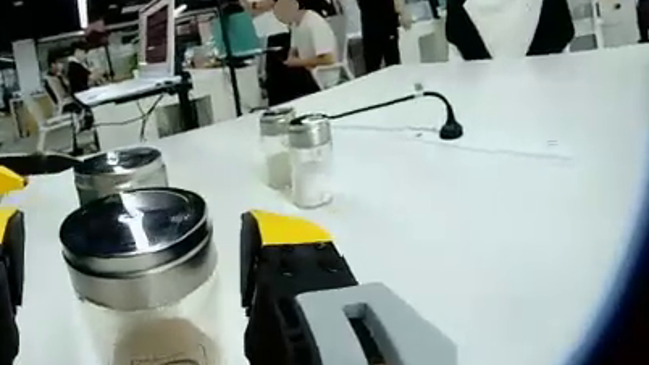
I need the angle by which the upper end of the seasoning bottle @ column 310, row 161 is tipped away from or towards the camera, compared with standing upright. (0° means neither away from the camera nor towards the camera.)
3° away from the camera
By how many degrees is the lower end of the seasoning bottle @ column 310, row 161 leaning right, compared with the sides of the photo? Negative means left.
1
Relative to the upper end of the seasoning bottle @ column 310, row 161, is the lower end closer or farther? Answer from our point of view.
Farther
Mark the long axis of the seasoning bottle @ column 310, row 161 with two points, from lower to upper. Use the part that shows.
column 310, row 207 and column 307, row 115
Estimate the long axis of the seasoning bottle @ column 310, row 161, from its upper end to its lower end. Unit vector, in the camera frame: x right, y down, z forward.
x=0.03, y=0.93, z=0.36
